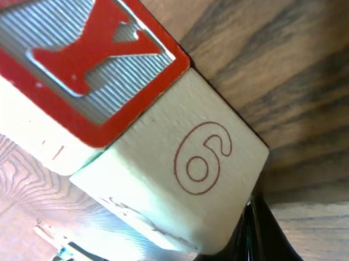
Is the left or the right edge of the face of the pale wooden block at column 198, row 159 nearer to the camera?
Left.
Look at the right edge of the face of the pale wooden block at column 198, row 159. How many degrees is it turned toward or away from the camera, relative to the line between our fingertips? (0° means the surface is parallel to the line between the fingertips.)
Away by 38°.
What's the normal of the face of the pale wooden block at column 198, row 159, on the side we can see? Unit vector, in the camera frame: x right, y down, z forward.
(0.39, -0.18, -0.90)
